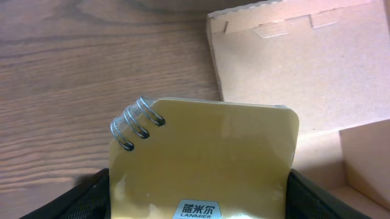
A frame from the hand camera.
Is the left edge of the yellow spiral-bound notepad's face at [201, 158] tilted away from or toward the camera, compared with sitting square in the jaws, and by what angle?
toward by 1°
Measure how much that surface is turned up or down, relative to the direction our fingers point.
up by 20°
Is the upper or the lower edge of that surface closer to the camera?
upper
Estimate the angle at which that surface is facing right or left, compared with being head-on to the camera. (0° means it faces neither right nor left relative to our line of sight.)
right by 3°
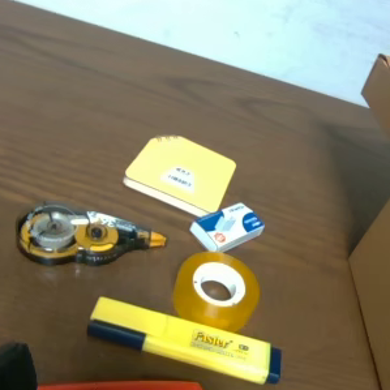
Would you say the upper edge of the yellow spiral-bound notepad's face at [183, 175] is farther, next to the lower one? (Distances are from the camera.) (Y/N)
Y
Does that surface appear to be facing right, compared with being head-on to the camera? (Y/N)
Y
